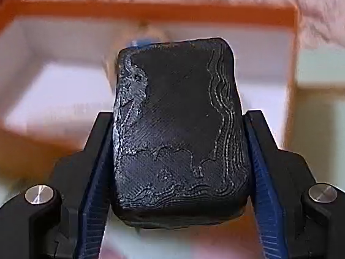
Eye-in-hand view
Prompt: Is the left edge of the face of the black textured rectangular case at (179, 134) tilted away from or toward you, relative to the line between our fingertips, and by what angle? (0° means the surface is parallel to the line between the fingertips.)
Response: Away from me by 6 degrees.

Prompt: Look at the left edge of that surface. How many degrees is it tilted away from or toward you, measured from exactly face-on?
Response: Away from me by 6 degrees.

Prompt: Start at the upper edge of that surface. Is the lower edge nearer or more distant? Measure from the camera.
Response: Nearer.

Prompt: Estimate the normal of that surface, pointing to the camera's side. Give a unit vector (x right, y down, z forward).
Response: x=-0.11, y=-0.48, z=-0.87

